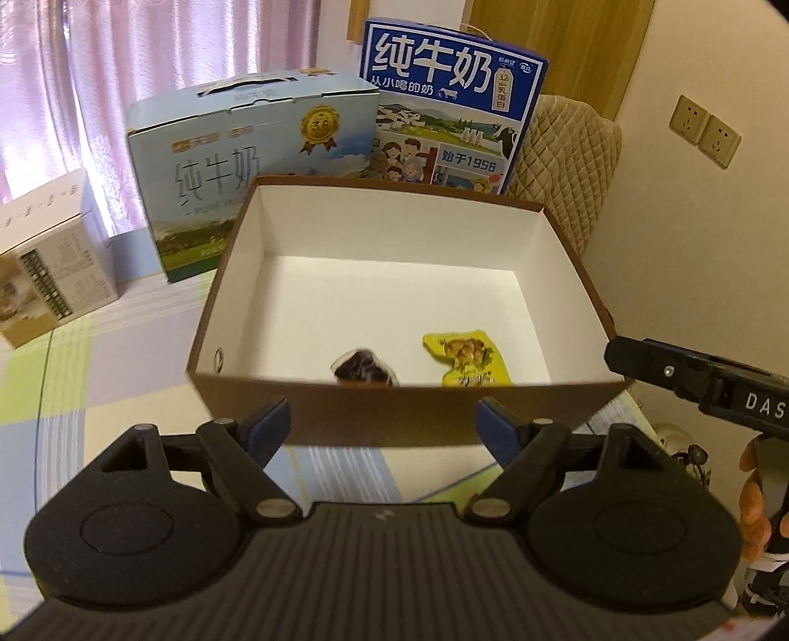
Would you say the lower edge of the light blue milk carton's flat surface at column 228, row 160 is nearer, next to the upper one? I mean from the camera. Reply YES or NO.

NO

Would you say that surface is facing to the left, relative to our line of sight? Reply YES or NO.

NO

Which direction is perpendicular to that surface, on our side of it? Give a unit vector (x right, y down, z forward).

(0.52, 0.72, -0.46)

